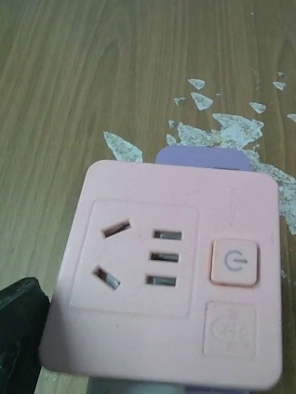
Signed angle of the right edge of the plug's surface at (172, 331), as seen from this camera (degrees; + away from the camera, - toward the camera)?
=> -4
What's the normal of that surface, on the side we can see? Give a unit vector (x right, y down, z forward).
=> (-0.12, -0.45, -0.89)
